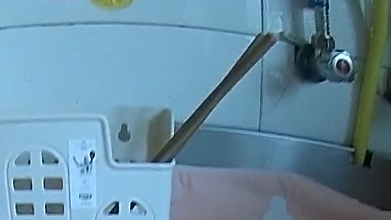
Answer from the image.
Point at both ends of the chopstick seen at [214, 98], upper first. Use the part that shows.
[272, 33] and [156, 165]
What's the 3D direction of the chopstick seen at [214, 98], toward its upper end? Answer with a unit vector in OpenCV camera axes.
(0.59, -0.72, -0.35)
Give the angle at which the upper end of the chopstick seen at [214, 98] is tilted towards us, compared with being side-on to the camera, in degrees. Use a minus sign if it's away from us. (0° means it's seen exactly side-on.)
19
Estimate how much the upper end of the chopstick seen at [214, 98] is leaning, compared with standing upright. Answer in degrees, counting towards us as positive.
18
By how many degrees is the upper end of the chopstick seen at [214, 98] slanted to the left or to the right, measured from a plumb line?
Right by 35 deg.
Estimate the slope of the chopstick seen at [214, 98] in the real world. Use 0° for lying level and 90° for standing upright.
52 deg.
